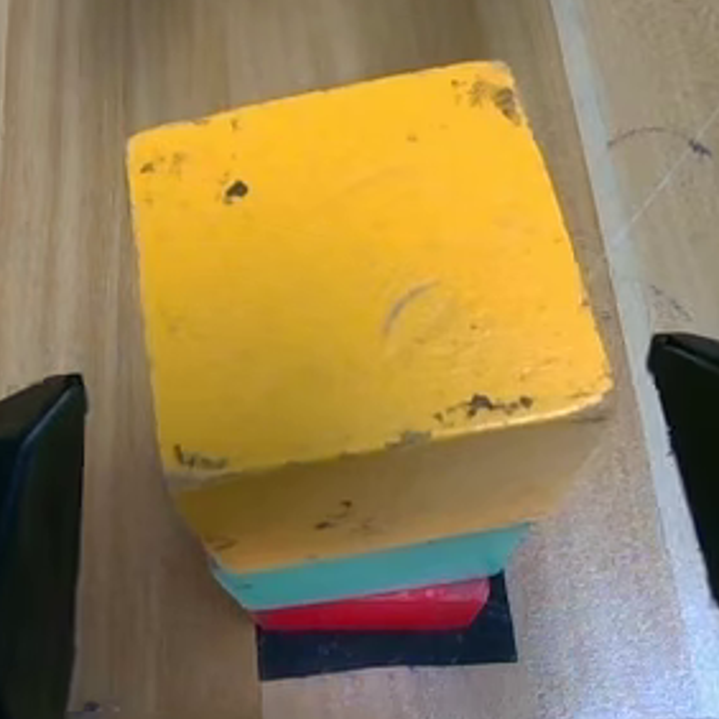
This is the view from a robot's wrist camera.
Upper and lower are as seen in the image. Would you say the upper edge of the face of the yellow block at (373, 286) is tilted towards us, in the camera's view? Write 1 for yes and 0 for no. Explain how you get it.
Normal (right, down, forward): x=-0.01, y=-0.37, z=-0.93
Result: 0
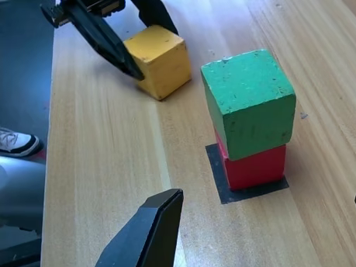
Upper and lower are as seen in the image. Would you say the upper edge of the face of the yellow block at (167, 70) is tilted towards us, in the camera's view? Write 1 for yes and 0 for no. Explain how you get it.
Normal (right, down, forward): x=0.62, y=0.47, z=-0.63
Result: 1
